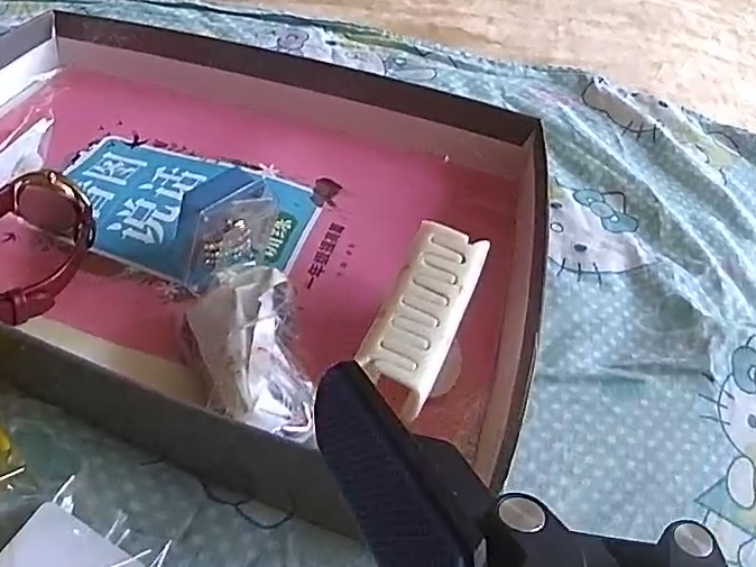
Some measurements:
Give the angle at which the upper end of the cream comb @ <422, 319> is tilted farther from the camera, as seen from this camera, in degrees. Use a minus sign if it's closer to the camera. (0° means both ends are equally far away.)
39

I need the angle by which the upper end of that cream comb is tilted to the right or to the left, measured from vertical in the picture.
26° to the right.

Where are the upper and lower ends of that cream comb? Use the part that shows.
<462, 229> and <377, 407>

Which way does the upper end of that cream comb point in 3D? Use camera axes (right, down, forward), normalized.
[0.38, -0.68, 0.62]

